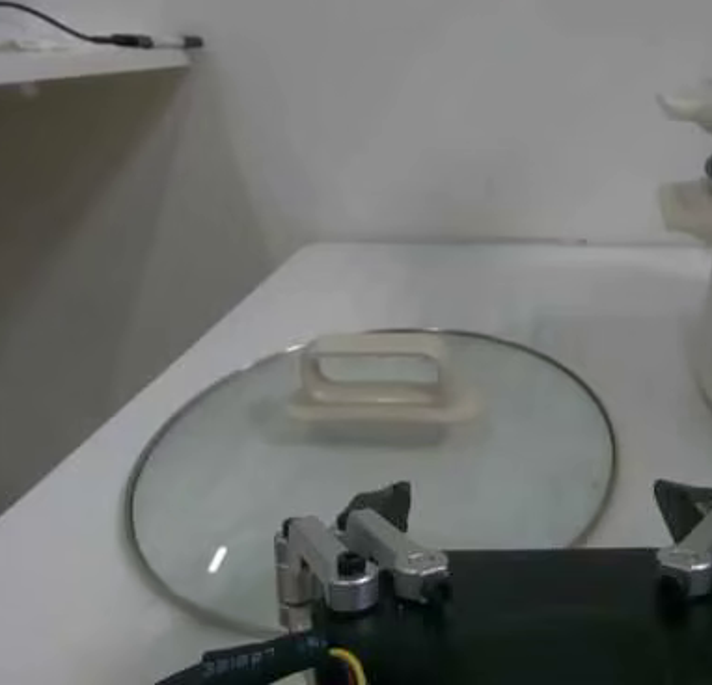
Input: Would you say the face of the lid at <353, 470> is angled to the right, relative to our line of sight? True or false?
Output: False.
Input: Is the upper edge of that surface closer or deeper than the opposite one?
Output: Deeper.
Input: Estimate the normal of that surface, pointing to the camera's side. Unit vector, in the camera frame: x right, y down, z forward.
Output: x=-0.12, y=-0.88, z=-0.47
